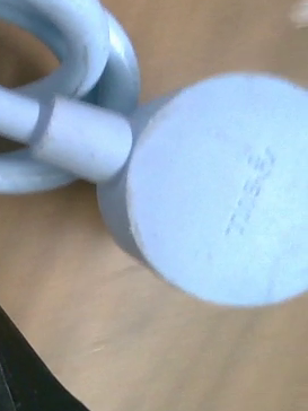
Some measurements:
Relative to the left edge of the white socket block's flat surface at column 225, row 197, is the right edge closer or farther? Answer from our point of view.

farther

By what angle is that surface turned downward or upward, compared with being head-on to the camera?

downward by 8°

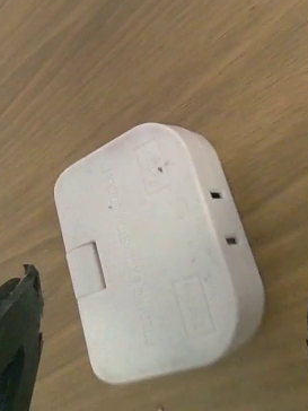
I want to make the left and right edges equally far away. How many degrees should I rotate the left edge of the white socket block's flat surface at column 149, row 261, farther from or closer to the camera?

turn it closer to the camera by 37°

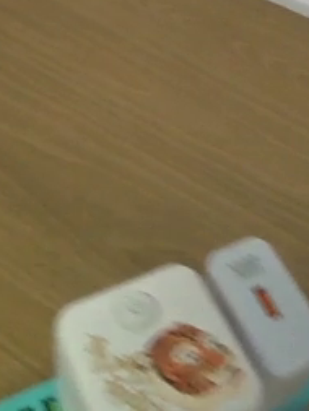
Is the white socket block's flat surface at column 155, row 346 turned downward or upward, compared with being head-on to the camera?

upward

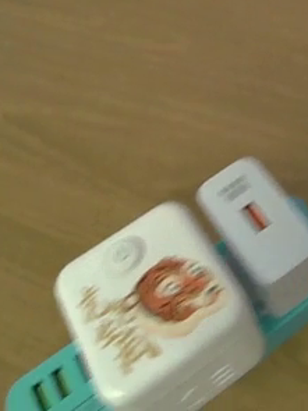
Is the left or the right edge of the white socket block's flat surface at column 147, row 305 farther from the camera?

the left edge

